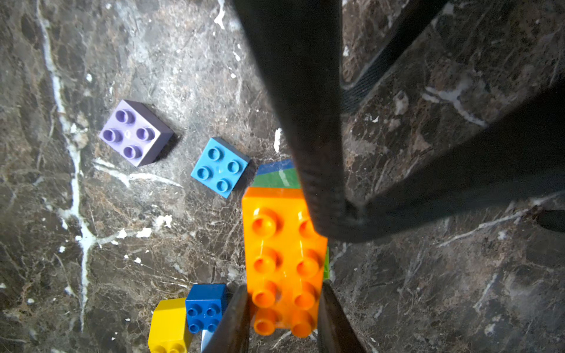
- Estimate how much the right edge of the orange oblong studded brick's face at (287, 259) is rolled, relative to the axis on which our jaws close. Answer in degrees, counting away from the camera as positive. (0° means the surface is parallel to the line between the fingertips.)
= -2
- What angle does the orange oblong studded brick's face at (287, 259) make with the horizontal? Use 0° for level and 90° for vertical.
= 5 deg
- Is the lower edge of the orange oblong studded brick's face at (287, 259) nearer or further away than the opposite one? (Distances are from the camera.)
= further away
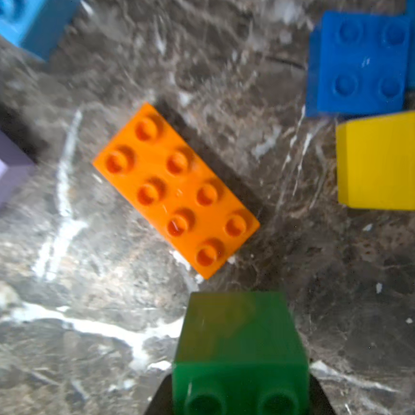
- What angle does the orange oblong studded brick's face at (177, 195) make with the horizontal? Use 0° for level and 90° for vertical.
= 4 deg
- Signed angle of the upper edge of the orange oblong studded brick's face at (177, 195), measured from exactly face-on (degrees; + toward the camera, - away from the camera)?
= 3
